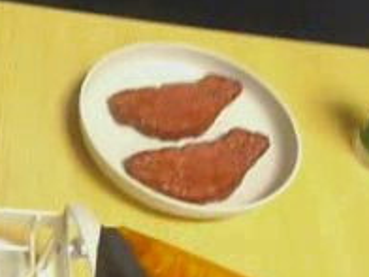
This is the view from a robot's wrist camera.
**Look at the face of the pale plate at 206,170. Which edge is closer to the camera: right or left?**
the left edge

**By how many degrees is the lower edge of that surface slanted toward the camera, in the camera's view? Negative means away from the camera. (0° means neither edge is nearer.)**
37

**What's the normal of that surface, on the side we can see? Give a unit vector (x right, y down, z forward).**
[0.33, -0.61, -0.72]

